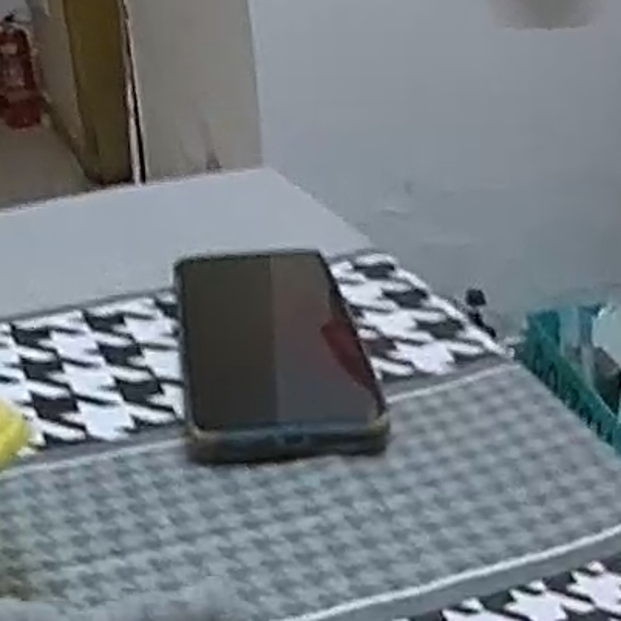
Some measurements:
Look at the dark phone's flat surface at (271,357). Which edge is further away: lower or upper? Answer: upper
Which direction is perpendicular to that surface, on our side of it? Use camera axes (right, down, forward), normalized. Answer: [0.00, -0.89, -0.45]
